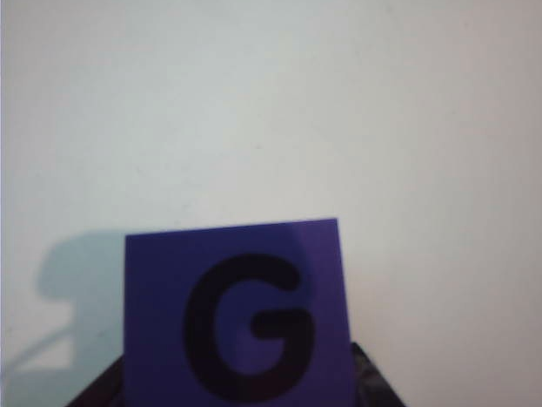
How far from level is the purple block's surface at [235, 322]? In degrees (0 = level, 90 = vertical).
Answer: 6 degrees
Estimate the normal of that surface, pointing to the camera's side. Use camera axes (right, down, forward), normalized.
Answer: (-0.03, -0.20, -0.98)
